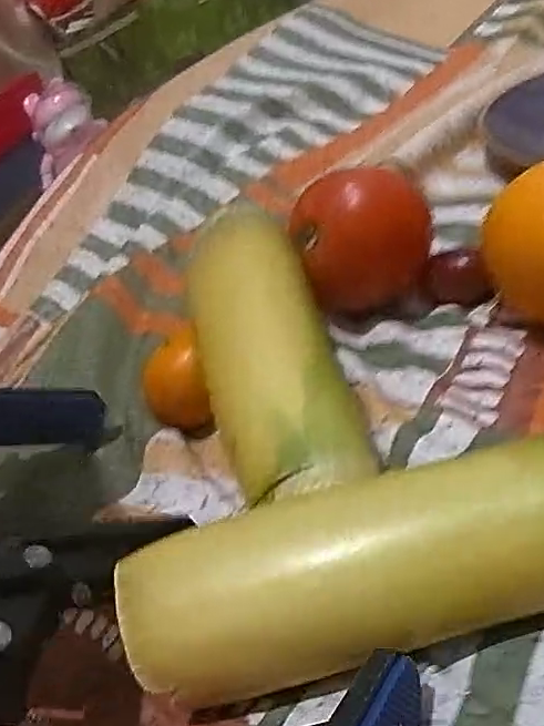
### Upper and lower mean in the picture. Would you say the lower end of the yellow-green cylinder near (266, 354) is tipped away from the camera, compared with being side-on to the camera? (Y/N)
N

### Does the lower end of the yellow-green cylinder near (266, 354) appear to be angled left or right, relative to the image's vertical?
Right.

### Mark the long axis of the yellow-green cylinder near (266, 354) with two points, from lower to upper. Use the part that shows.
(314, 501) and (229, 206)

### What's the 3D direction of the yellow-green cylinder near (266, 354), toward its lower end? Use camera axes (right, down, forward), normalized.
[0.23, 0.70, -0.68]

